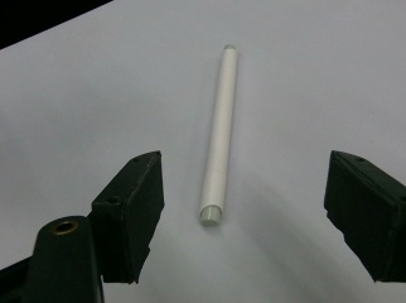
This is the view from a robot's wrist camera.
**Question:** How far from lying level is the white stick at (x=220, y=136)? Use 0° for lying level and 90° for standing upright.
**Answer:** 0 degrees

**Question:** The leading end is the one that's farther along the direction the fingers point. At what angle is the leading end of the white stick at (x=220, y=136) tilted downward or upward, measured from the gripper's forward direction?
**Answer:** up by 39 degrees

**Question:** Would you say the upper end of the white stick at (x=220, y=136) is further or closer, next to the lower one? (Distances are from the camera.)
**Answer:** further

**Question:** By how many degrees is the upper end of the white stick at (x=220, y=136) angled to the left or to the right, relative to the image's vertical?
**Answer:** right by 6 degrees

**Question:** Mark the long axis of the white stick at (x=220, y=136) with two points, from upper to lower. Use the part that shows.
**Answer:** (x=231, y=44) and (x=210, y=224)

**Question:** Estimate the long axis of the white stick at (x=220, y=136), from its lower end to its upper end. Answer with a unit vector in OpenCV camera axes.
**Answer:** x=0.13, y=-0.83, z=0.55

